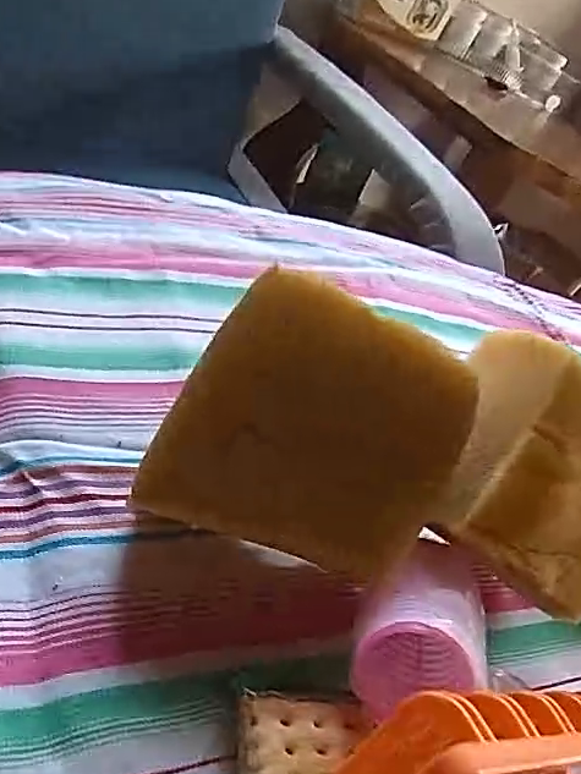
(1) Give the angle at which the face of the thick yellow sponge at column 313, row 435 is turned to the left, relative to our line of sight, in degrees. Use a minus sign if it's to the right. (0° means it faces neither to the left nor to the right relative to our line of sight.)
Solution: -7
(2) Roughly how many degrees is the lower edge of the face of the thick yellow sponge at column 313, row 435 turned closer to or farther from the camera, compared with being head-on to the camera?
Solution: closer by 6°
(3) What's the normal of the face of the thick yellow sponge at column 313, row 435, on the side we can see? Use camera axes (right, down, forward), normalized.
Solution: (0.09, -0.17, -0.98)
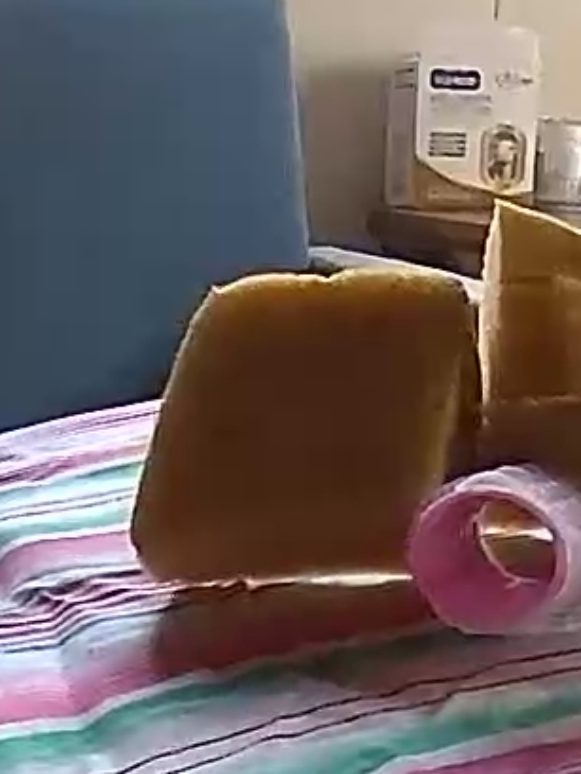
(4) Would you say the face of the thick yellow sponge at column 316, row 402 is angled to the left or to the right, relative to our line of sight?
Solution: left
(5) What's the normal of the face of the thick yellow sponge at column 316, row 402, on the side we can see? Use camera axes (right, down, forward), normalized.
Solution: (-0.24, -0.52, -0.82)
